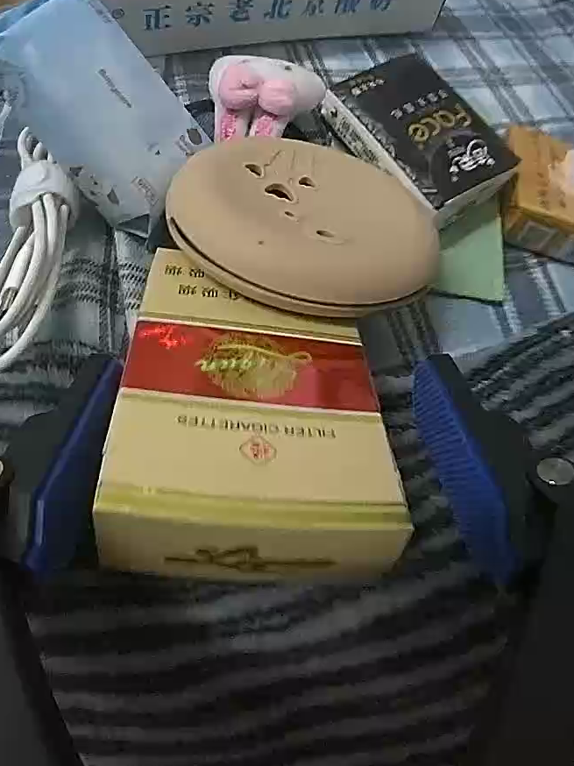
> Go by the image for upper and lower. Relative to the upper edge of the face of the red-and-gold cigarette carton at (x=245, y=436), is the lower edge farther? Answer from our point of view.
No.
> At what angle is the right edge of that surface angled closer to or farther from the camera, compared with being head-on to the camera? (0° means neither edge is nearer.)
Farther from the camera by 7°.
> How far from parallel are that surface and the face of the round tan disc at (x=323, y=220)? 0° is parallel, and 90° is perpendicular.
13°.
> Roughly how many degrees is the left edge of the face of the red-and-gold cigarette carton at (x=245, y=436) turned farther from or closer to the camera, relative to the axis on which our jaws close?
Closer to the camera by 6°.
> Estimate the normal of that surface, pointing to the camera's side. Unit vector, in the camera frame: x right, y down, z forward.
[0.14, -0.70, -0.70]
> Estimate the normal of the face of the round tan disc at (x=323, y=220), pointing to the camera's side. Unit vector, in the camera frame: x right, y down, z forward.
[0.23, -0.53, -0.82]
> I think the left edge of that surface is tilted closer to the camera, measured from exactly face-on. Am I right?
Yes.
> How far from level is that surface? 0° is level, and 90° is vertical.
14°.
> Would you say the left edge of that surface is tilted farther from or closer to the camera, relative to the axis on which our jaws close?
Closer to the camera.
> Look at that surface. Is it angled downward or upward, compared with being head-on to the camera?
Upward.
